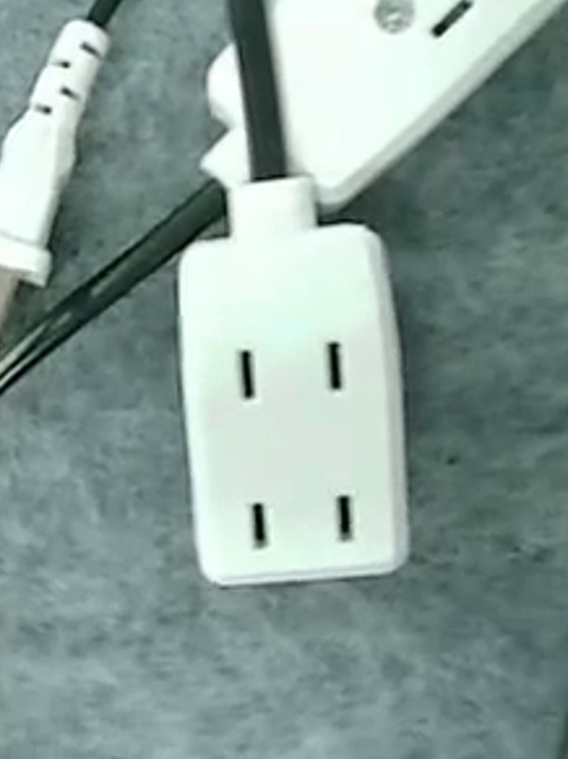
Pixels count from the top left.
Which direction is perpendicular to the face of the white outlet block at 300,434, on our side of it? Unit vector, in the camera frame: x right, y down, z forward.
x=0.12, y=0.02, z=-0.99

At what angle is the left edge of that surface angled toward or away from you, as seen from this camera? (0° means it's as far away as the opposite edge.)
8 degrees toward

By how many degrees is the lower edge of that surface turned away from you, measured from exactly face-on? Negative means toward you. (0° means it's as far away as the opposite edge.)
4

